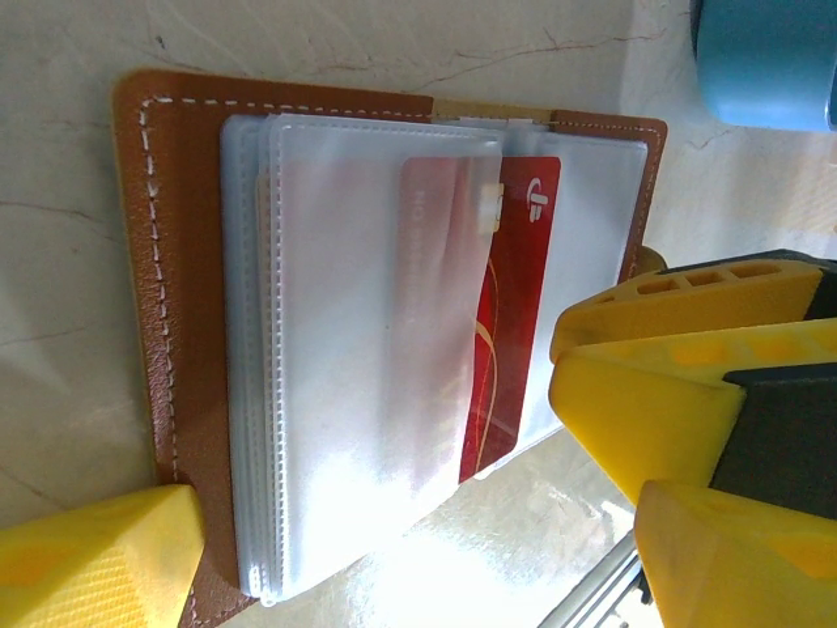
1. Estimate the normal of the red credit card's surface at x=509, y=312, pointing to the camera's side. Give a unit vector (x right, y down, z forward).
x=0.70, y=0.28, z=-0.65
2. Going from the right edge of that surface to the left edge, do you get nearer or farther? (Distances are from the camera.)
Nearer
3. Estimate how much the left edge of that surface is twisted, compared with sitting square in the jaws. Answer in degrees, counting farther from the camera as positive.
-44
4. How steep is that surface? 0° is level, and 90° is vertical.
1 degree
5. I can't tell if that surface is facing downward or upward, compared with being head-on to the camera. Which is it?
Down
